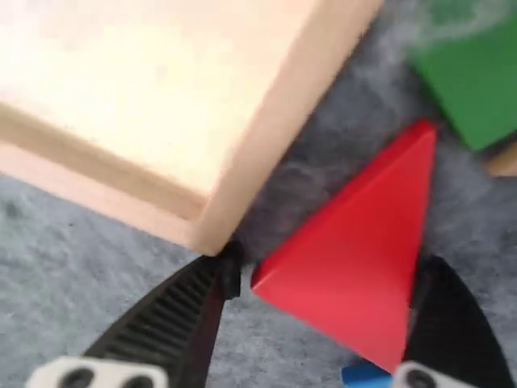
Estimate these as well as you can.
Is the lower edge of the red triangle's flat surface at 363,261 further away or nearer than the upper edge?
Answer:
Further away
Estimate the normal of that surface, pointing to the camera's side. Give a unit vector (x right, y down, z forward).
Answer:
(-0.05, 0.49, -0.87)
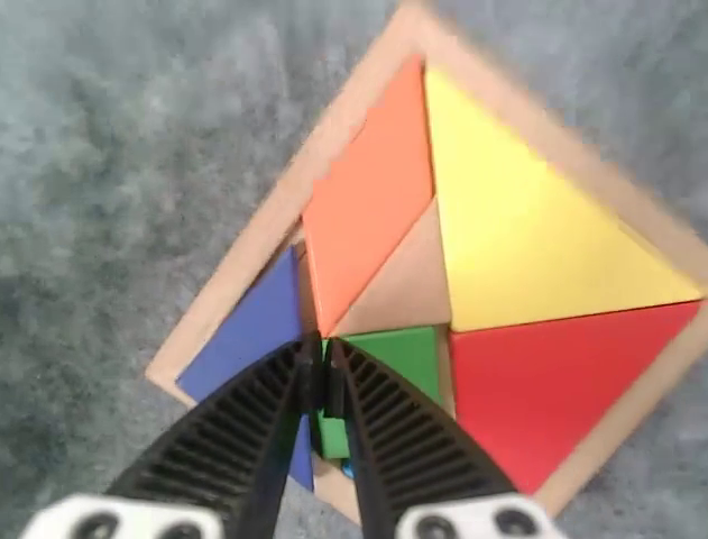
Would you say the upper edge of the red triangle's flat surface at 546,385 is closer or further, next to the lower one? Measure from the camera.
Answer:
Closer
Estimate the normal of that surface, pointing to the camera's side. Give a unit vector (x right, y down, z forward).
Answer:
(-0.02, 0.17, -0.99)
